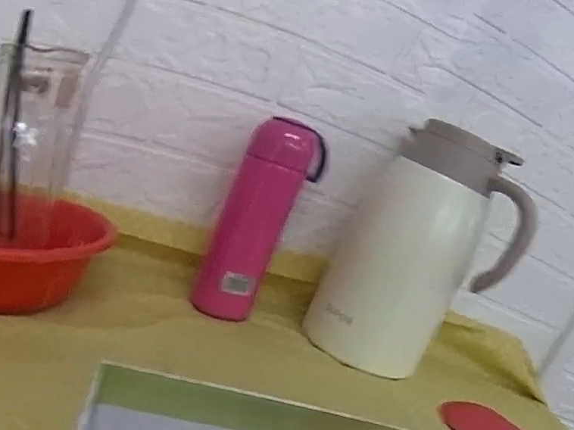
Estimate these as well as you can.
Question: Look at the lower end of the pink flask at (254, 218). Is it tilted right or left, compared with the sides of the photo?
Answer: Left

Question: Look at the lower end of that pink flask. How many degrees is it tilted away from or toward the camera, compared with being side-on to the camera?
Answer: 7° away from the camera

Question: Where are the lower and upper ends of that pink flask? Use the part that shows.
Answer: (212, 316) and (301, 122)

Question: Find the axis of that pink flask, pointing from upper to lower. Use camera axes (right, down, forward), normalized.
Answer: [-0.40, 0.91, 0.08]

